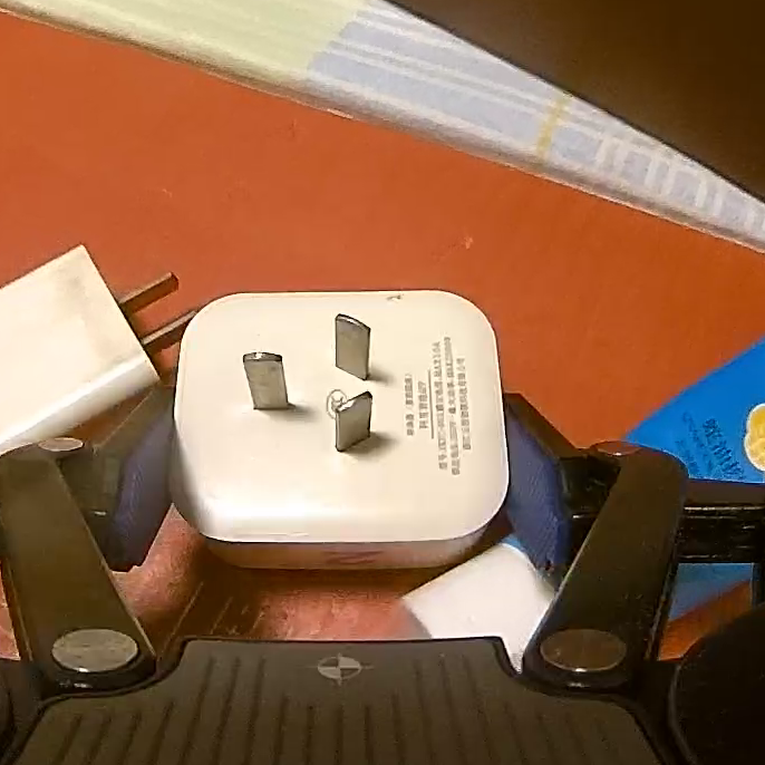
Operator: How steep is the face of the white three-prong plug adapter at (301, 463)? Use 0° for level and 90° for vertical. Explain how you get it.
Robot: Normal (right, down, forward): x=-0.01, y=-0.42, z=-0.91
Up: x=-0.01, y=-0.40, z=-0.92
Result: 1 deg
